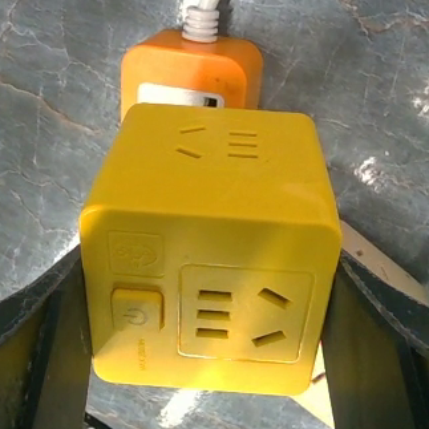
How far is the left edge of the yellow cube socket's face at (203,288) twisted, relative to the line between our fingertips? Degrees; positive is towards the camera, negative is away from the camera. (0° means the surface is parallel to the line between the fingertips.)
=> -2
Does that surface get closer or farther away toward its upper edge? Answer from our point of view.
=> closer
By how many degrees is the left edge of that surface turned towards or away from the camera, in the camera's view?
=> away by 4°
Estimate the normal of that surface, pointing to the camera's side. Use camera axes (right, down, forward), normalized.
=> (-0.03, 0.48, -0.88)
